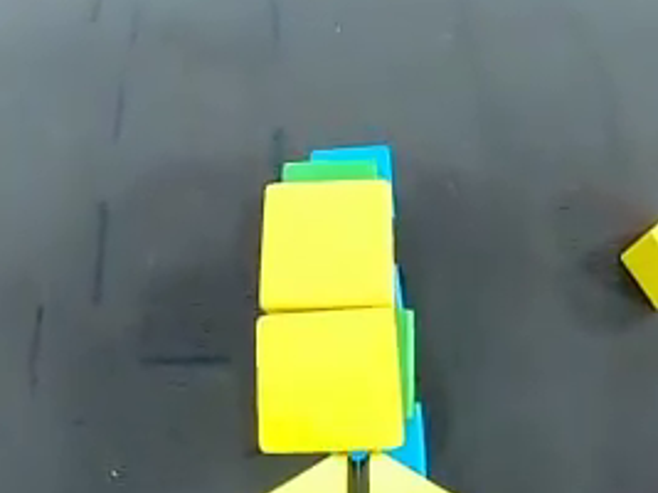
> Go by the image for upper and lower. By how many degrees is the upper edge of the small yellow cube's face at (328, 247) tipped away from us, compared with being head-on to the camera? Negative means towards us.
21
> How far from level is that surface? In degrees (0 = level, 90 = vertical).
0 deg
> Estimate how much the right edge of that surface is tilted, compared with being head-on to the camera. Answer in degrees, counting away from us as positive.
-6
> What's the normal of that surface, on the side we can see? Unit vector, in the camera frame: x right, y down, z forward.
(-0.09, -0.35, -0.93)
